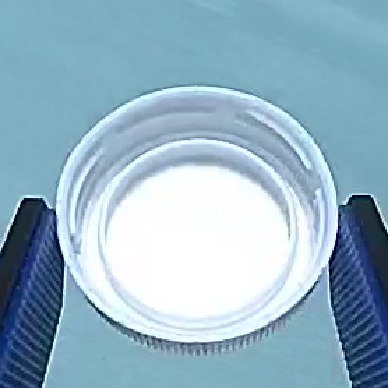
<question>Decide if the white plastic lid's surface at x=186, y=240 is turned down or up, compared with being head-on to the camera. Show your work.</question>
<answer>Normal (right, down, forward): [0.06, -0.40, -0.92]
Result: Up.</answer>
